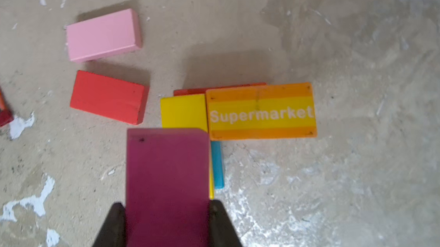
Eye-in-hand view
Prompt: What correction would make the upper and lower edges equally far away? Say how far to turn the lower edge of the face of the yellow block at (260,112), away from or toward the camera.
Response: Turn it toward the camera by 4°

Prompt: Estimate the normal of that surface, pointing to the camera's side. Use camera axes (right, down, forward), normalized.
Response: (-0.04, 0.10, -0.99)

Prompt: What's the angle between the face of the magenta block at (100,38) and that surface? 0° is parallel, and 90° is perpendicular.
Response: 1°

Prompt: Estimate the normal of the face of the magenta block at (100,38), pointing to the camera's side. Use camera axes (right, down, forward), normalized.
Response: (-0.04, 0.12, -0.99)

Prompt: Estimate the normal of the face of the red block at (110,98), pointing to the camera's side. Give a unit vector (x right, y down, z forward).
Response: (-0.03, 0.09, -1.00)

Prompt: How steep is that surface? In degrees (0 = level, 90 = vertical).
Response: 1°

